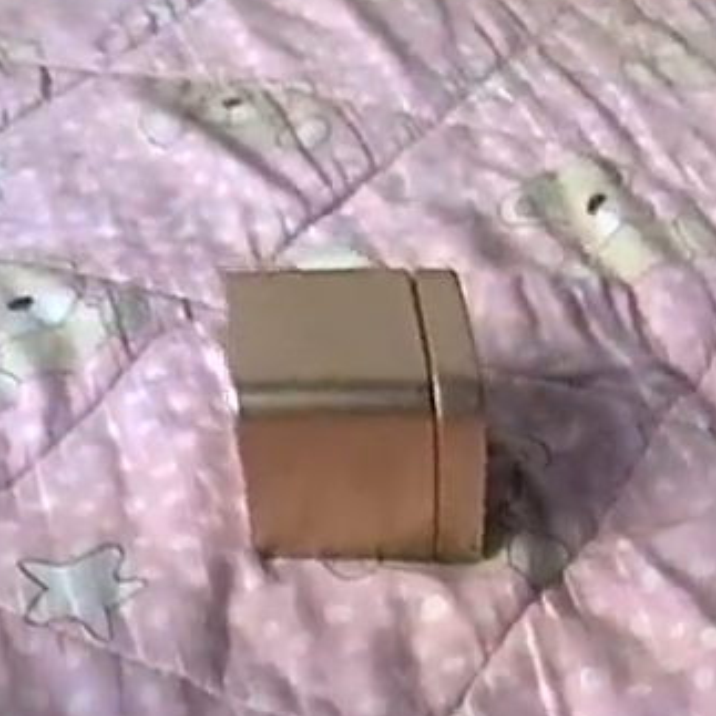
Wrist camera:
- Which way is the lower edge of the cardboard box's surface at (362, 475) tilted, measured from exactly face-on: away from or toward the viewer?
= Away from the viewer.
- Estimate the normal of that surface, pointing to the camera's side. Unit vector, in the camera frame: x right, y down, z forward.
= x=0.02, y=0.58, z=-0.82
